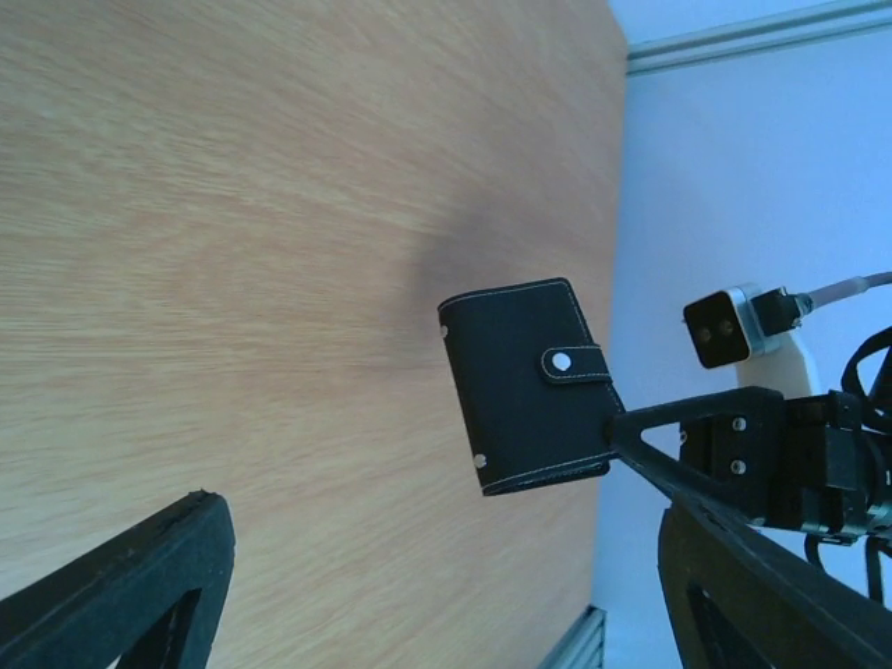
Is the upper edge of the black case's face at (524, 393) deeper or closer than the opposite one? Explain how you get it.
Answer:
Normal (right, down, forward): (0.12, -0.41, -0.91)
Result: deeper
